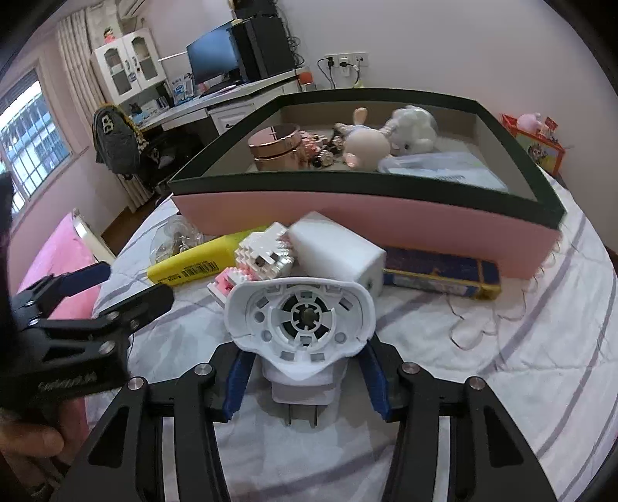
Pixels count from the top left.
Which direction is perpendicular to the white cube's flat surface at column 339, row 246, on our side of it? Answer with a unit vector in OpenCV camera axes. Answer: [-0.16, -0.68, -0.72]
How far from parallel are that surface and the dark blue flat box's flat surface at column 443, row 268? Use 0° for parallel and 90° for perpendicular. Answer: 8 degrees
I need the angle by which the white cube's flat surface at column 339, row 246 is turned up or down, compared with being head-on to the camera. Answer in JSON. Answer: {"direction": "up", "degrees": 44}
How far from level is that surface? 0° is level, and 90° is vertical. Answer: 2 degrees
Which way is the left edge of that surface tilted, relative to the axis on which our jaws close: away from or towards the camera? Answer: Away
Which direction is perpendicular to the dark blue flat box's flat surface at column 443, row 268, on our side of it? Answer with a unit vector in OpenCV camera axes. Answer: [-0.23, -0.58, -0.78]
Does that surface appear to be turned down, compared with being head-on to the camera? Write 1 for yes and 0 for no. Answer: 0
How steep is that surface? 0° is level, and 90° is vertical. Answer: 5 degrees
